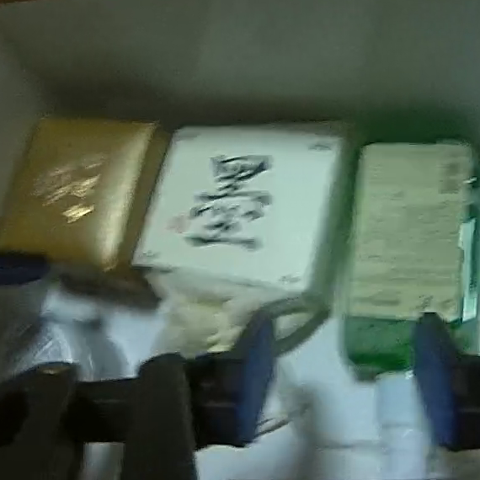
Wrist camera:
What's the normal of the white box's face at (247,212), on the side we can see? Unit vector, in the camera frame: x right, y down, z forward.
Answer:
[-0.34, -0.33, -0.88]
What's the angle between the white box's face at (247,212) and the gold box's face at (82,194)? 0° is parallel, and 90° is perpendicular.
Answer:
4 degrees.
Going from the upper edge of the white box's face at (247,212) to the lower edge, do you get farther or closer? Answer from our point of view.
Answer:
Closer.
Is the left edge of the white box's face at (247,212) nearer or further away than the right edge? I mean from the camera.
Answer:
Further away.
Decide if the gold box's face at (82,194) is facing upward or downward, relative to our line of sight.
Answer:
Up.
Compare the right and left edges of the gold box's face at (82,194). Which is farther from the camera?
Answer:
Left.
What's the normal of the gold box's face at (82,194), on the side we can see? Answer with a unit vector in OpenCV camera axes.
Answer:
[-0.30, -0.29, -0.91]
